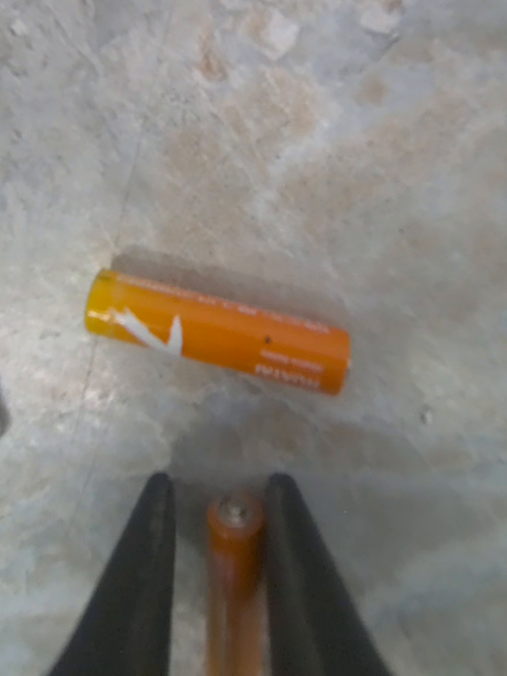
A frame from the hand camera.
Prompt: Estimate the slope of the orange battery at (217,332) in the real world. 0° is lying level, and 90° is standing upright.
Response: 0 degrees

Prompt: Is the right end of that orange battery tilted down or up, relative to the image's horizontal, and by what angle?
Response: Down by 15 degrees

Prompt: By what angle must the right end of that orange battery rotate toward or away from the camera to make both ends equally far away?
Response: 0 degrees

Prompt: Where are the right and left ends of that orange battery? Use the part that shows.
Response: (348,367) and (88,297)

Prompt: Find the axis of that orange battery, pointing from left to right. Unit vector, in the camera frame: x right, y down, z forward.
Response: (0.97, 0.24, 0.06)

